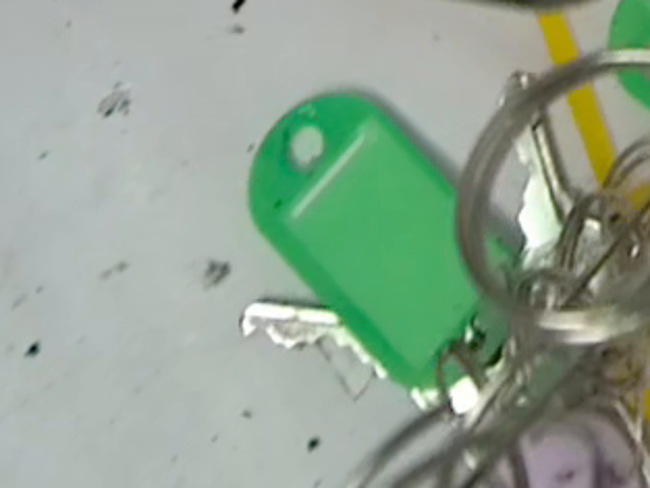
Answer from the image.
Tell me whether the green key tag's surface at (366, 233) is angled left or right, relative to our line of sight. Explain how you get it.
Normal (right, down, forward): (-0.24, 0.00, -0.97)
Result: left
